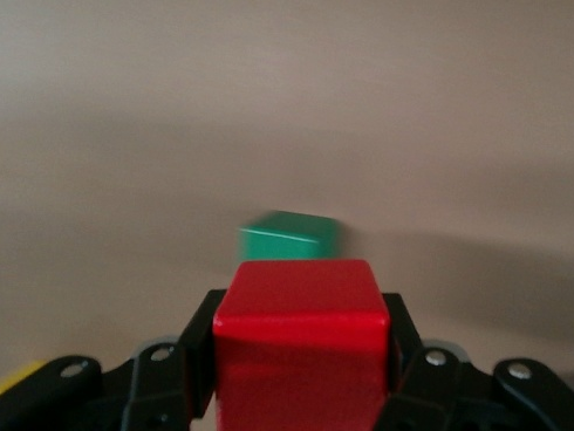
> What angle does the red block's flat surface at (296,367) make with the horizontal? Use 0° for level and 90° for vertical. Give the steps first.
Normal (right, down, forward): x=-0.08, y=0.26, z=-0.96
Up: x=-0.38, y=0.21, z=-0.90
Result: 18 deg
